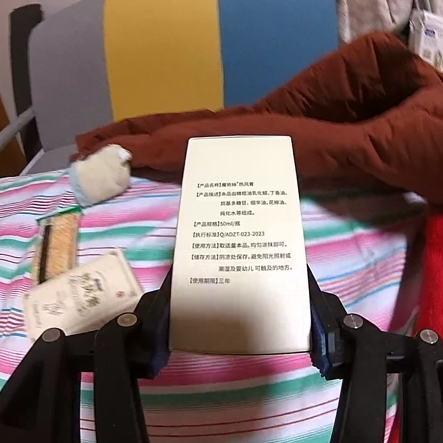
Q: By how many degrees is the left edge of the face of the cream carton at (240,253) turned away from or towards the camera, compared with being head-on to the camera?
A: 2° away.
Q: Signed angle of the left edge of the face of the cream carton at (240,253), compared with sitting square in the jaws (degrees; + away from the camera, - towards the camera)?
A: 2
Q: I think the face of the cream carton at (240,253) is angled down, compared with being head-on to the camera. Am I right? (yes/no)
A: No.
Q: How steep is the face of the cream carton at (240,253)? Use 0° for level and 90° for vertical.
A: 17°.
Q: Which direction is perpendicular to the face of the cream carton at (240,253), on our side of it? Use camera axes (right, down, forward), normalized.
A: [-0.10, -0.44, -0.89]
